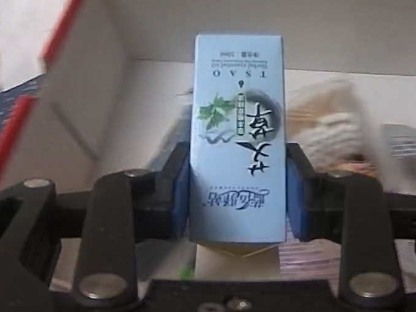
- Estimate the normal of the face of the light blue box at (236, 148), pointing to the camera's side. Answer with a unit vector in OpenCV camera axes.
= x=-0.05, y=-0.18, z=-0.98
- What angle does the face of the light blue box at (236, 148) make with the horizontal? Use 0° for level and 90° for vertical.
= 18 degrees.
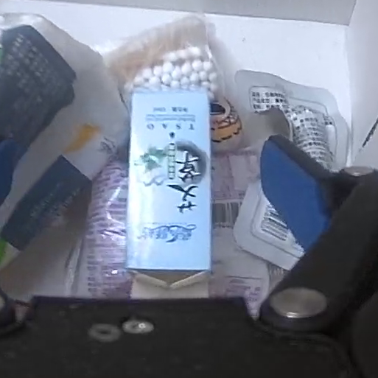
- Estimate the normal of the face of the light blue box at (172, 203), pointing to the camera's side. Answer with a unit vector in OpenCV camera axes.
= x=0.00, y=-0.26, z=-0.96
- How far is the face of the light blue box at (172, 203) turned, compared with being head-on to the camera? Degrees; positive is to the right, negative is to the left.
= -2
